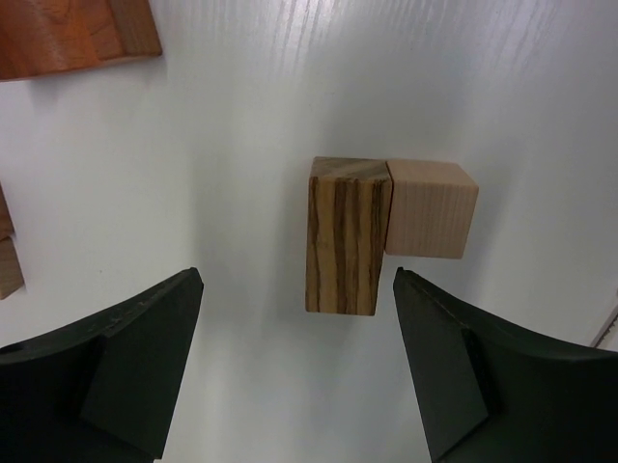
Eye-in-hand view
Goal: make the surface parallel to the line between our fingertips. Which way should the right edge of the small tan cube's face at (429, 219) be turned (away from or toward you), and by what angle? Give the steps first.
Normal (right, down, forward): (-0.10, 0.44, -0.90)
Line between the fingertips: (1.00, -0.01, -0.01)
Result: Turn it 5° away from me
